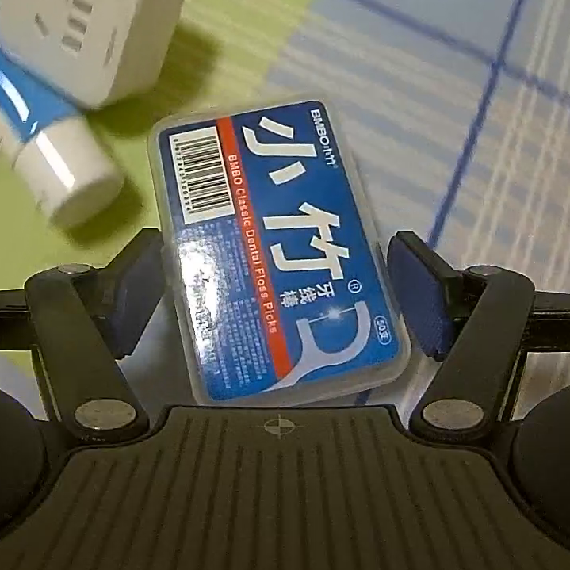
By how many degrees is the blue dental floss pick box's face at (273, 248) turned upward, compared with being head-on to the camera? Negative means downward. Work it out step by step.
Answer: Normal (right, down, forward): x=0.00, y=-0.19, z=-0.98
Result: 14
